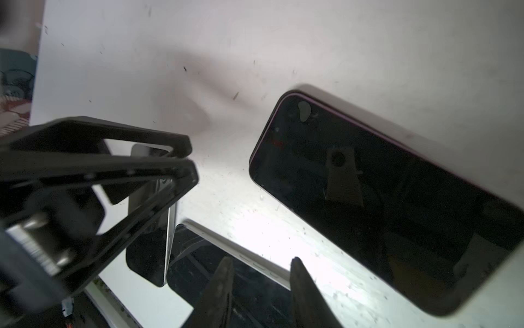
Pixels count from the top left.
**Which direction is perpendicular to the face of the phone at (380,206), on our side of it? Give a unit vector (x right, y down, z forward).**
[-0.39, 0.03, -0.92]

